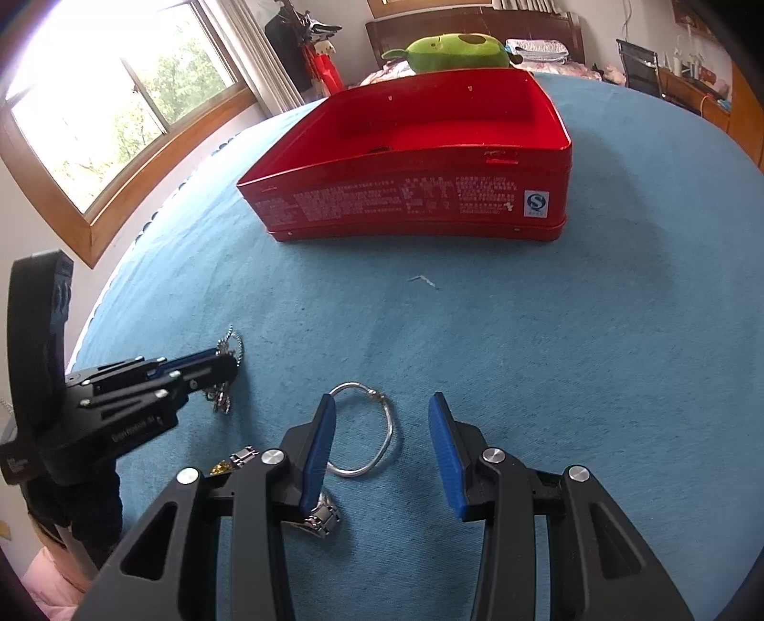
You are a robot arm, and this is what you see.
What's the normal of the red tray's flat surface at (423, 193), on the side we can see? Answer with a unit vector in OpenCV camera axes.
(-0.28, 0.83, -0.49)
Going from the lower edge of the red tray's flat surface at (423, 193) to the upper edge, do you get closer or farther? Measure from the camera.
Closer
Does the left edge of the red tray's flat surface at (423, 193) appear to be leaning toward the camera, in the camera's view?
No
